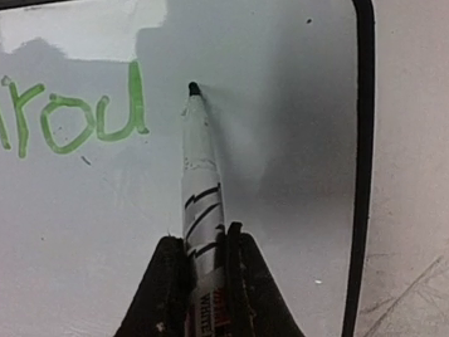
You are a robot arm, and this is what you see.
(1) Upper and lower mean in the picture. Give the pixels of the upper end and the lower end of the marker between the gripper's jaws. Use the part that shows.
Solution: (194, 82) and (213, 336)
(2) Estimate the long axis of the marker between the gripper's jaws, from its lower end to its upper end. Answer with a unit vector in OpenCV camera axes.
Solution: [-0.09, -0.64, 0.77]
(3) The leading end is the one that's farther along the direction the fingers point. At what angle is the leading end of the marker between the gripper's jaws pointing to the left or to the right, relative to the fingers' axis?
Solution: 3° left
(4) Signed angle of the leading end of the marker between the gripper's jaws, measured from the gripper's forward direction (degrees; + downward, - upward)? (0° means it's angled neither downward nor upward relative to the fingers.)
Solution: 4
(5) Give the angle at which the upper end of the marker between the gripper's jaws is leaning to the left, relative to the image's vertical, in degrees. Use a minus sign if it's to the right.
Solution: 4
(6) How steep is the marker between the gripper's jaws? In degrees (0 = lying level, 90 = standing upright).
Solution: 28°
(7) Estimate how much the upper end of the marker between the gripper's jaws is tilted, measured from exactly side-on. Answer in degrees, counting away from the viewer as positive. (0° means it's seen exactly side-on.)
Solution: 50
